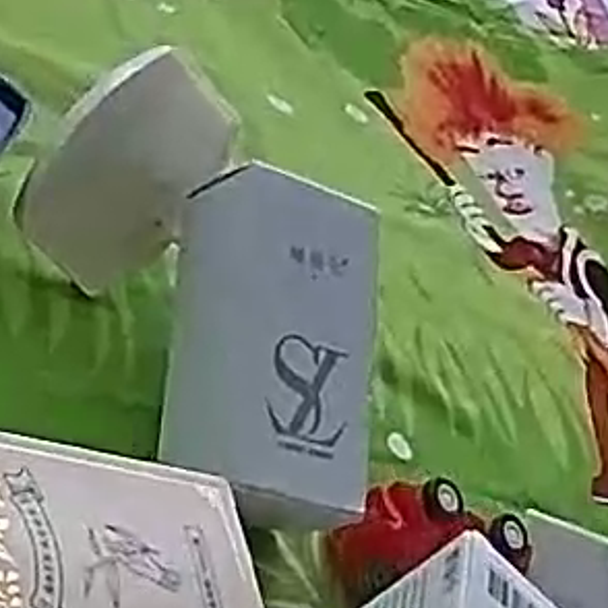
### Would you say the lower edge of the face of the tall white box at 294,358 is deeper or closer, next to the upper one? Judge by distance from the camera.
Closer.

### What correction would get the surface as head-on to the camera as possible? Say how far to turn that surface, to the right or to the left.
Turn it 37 degrees left.

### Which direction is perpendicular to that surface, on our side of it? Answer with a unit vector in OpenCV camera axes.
x=0.60, y=-0.23, z=-0.77

